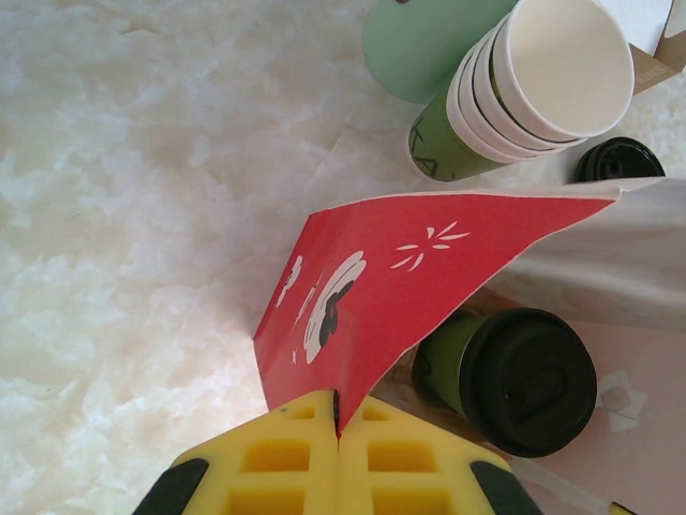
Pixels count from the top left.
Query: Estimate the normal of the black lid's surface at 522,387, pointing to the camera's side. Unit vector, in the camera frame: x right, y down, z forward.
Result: [0.14, -0.07, -0.99]
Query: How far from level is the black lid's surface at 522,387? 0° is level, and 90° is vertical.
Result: 8 degrees
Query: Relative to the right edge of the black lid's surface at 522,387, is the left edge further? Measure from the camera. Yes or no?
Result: no
